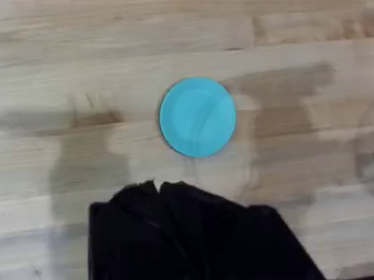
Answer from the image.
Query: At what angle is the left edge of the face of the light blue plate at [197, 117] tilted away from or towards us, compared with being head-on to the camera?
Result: Towards by 25°.
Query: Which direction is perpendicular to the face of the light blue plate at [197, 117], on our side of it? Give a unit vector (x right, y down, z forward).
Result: (0.39, -0.03, -0.92)
